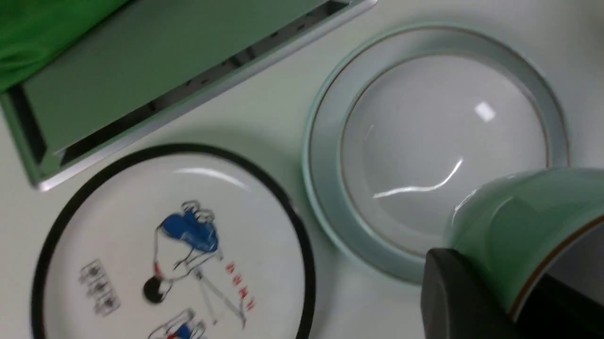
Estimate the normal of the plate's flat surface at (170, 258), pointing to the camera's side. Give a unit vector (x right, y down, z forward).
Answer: (-0.02, -0.13, -0.99)
